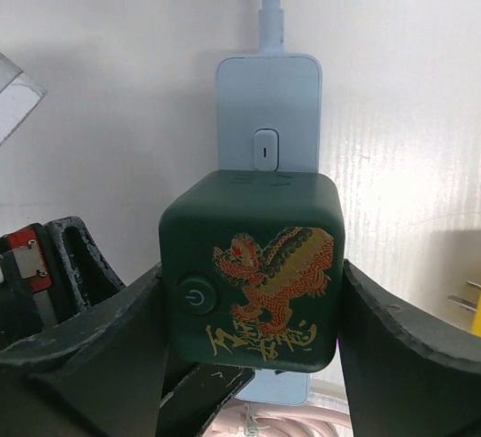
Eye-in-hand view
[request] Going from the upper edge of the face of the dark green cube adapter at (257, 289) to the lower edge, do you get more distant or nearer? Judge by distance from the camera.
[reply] more distant
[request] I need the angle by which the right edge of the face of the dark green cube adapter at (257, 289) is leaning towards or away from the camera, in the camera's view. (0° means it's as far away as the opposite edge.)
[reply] towards by 6°
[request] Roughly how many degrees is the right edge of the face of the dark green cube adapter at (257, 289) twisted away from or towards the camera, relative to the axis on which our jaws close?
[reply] towards by 5°
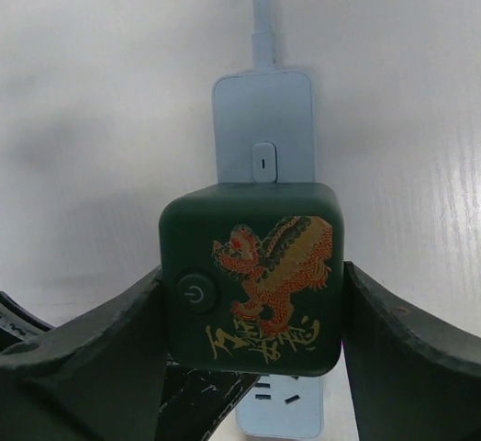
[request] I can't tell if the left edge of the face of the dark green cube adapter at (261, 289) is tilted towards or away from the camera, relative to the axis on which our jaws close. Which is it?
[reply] away
